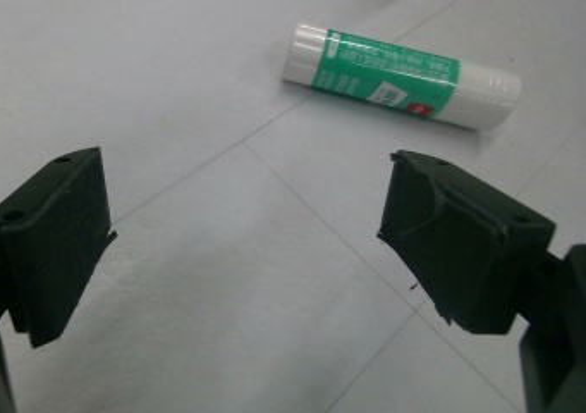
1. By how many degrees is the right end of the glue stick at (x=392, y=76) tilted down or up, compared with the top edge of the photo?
14 degrees down
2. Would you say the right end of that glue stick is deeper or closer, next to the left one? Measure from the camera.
deeper
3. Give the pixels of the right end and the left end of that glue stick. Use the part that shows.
(x=513, y=106) and (x=288, y=51)
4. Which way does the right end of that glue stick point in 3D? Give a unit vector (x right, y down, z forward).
(0.96, 0.27, 0.08)
